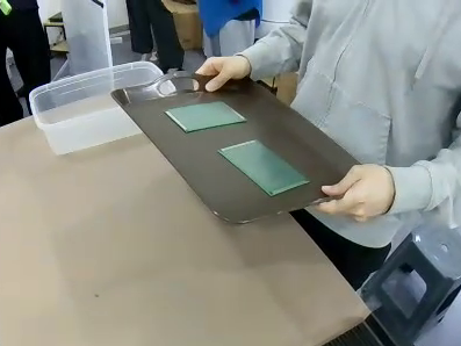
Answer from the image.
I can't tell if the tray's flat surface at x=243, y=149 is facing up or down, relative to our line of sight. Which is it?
Up.
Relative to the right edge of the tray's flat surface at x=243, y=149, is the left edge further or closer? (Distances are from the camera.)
Closer.
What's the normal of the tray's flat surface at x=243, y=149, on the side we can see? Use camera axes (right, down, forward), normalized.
x=0.14, y=-0.80, z=-0.58
